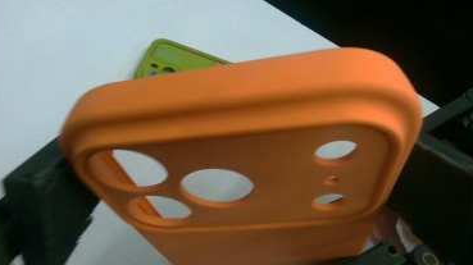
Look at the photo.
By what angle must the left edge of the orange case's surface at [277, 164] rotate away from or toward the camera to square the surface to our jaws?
turn it 2 deg toward the camera
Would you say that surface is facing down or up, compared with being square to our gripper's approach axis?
down
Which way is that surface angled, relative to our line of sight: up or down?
down
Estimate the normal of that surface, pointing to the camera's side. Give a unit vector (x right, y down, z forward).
(0.02, 0.75, -0.67)
